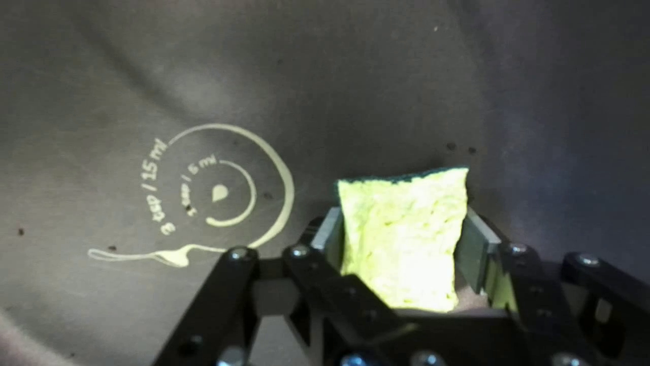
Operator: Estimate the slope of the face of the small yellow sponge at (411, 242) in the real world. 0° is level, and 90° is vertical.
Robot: 14°
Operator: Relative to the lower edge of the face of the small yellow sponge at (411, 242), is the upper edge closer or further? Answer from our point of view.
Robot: closer
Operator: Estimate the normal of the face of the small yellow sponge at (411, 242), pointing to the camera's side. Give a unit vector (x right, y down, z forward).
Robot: (0.02, 0.11, -0.99)
